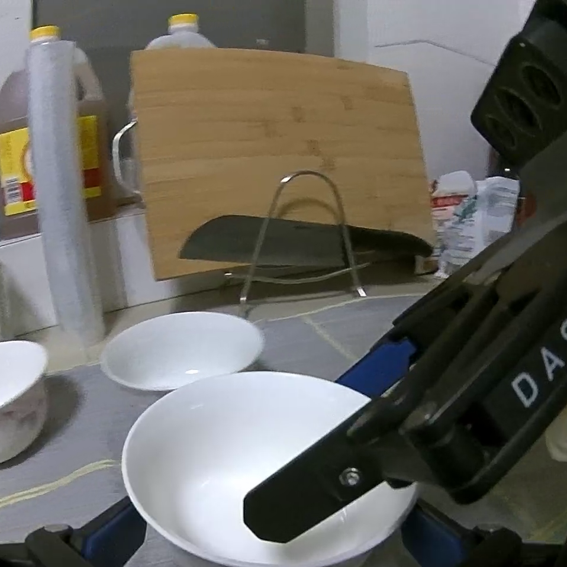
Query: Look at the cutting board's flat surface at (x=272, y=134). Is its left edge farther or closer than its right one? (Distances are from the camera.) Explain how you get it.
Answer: Normal (right, down, forward): (0.43, -0.03, -0.90)
Result: Closer.
